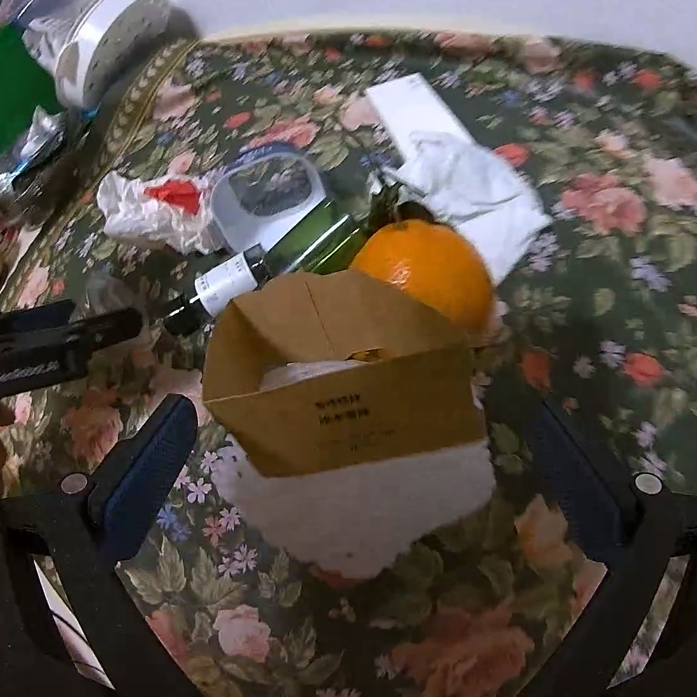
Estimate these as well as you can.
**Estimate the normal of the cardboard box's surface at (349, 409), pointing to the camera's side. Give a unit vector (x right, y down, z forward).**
(0.00, 0.61, -0.79)

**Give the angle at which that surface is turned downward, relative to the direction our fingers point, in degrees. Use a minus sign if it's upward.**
14

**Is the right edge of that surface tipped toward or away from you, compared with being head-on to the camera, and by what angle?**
0 degrees

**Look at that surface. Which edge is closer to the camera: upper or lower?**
the upper edge

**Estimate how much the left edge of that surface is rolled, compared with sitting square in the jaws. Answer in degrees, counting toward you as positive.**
1

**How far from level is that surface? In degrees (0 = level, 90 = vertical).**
61 degrees

